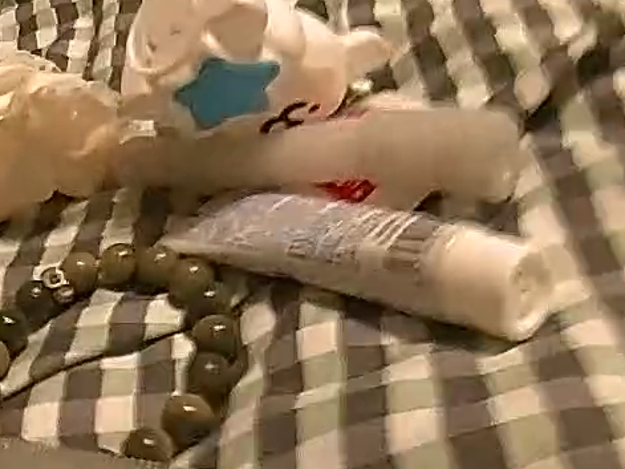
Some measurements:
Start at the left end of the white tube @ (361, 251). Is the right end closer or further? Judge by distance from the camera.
closer
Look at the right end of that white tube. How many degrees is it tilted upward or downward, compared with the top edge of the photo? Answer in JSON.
{"direction": "down", "degrees": 13}
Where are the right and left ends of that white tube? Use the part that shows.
(552, 300) and (167, 213)
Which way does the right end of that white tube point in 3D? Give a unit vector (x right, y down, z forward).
(0.68, 0.13, -0.72)
